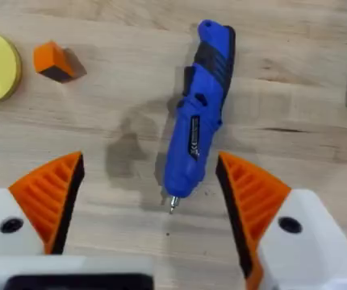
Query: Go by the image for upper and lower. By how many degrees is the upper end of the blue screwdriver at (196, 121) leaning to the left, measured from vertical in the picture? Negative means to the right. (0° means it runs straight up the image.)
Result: -16
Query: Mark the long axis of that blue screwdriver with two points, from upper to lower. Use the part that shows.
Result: (224, 23) and (171, 213)
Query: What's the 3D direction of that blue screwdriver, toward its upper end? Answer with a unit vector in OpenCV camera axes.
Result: x=0.27, y=-0.96, z=-0.01
